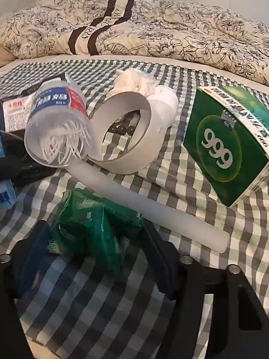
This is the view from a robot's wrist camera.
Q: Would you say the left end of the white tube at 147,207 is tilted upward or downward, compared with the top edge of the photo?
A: Upward.
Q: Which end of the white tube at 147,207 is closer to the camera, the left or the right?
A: The right end.
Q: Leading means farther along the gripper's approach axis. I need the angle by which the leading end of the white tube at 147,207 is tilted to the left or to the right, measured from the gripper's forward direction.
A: To the left by 53°.
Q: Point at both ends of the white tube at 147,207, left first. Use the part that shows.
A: 66,166 and 227,246
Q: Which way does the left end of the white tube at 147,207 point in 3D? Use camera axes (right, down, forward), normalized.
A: x=-0.87, y=-0.38, z=0.32
